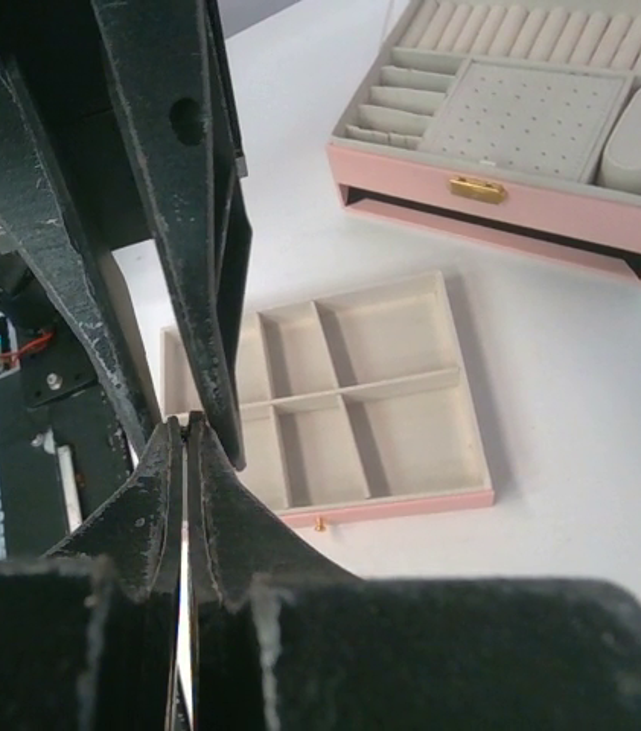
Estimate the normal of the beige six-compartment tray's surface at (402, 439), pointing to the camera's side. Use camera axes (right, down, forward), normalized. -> [-0.16, -0.43, -0.89]
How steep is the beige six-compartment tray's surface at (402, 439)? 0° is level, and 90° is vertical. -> 2°
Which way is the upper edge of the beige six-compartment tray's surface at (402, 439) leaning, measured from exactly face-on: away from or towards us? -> away
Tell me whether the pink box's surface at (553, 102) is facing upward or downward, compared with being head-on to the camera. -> up
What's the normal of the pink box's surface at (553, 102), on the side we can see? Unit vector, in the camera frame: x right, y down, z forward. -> [-0.16, -0.47, -0.87]
